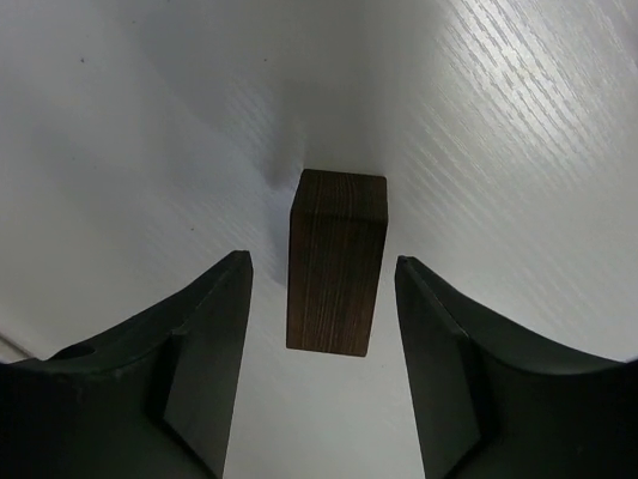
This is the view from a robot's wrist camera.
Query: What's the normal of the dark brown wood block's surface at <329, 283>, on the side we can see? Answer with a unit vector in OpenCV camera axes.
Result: [-0.09, 0.55, -0.83]
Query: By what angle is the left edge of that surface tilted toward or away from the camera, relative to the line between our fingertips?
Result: away from the camera by 5 deg
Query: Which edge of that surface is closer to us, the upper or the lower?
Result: the upper edge
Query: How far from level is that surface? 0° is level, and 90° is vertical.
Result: 2 deg
